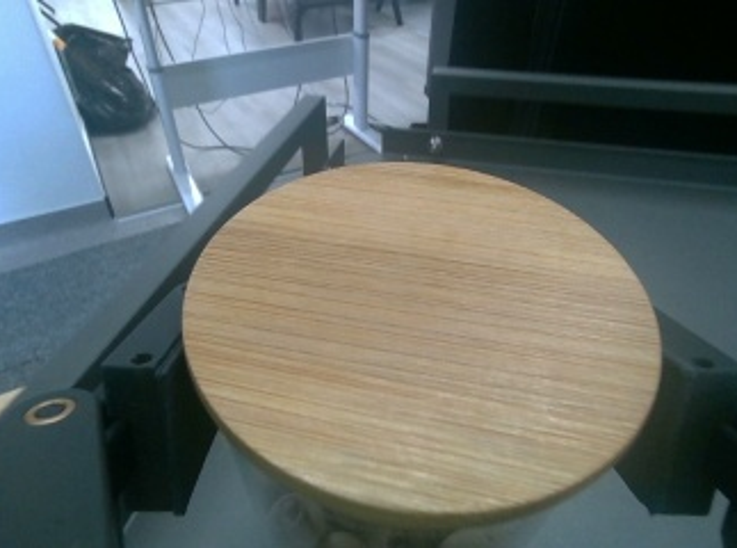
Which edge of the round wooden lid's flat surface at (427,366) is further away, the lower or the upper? upper
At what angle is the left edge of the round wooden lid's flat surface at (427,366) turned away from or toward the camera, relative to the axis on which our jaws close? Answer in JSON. {"direction": "none", "degrees": 0}
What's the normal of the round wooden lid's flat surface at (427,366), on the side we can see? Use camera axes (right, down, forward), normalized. (0.02, -0.69, -0.72)
